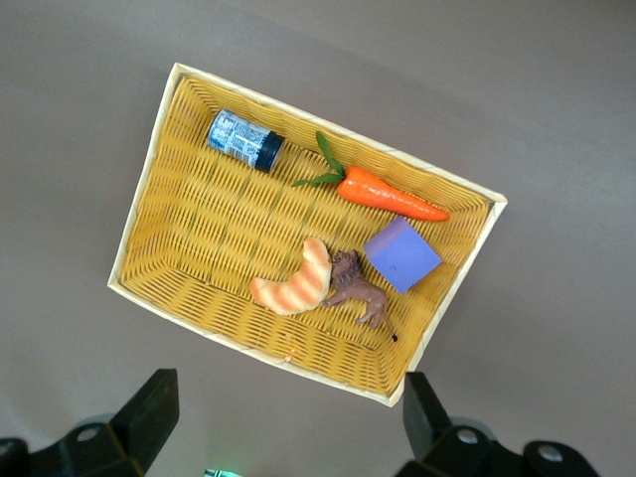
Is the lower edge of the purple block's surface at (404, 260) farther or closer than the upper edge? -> farther
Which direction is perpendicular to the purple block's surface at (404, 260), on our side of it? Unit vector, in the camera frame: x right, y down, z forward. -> x=-0.14, y=0.20, z=-0.97
